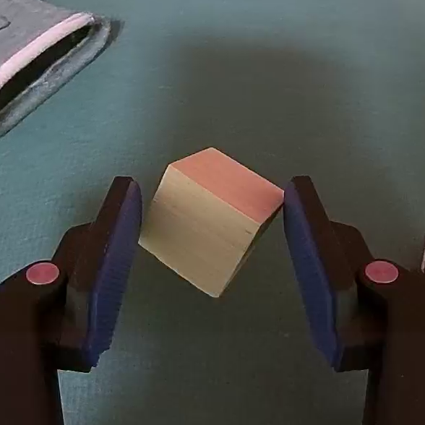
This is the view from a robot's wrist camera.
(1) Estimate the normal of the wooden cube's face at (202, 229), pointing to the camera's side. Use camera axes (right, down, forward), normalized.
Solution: [-0.50, 0.43, -0.75]
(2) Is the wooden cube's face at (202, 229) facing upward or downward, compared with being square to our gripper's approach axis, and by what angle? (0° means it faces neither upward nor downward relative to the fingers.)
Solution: up by 3°
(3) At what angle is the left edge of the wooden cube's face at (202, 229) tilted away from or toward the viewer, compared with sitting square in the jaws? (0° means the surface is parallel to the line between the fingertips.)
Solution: away by 30°
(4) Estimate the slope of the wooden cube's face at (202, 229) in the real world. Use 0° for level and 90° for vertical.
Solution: 68°
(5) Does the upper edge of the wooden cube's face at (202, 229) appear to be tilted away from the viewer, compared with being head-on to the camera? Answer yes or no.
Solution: no
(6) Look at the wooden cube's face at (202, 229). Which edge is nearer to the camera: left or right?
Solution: right
